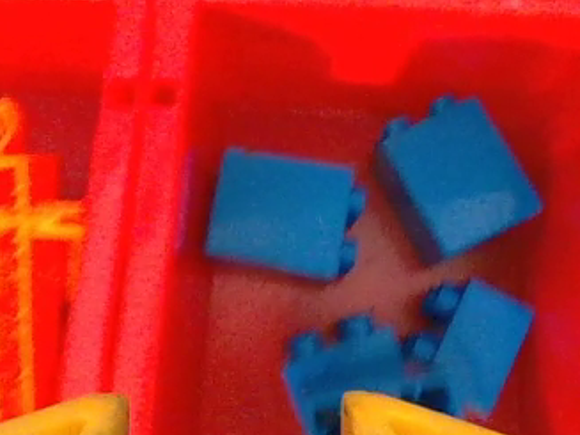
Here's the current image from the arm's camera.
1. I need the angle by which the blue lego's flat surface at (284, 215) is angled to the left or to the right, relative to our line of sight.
Right by 2°
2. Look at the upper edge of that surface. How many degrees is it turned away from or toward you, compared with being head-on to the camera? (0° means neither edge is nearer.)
Away by 9°
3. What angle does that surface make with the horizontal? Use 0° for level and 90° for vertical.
3°
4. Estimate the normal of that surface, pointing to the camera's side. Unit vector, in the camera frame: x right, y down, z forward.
(0.04, -0.15, -0.99)
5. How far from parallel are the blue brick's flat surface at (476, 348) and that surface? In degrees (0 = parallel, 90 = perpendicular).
2°
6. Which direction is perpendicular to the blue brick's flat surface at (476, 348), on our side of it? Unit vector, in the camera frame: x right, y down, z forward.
(0.04, -0.18, -0.98)
